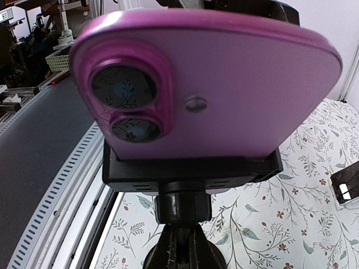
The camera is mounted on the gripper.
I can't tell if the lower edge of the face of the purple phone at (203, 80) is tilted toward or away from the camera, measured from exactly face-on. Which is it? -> Away.
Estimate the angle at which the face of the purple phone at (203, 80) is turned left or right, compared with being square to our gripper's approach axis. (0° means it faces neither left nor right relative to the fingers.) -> 2 degrees right.
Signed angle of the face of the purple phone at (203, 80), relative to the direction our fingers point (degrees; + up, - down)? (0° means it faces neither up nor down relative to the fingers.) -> -33
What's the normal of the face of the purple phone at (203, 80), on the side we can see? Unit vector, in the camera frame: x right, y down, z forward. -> (0.05, 0.85, -0.52)
